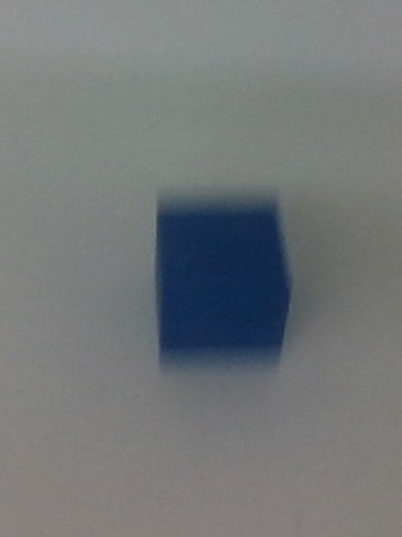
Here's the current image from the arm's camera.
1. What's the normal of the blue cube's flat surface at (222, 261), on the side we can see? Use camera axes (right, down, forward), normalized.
(0.04, -0.68, -0.73)
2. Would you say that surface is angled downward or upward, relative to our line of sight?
Upward.
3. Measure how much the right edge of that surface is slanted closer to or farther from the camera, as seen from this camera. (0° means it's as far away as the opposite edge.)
5° farther from the camera.
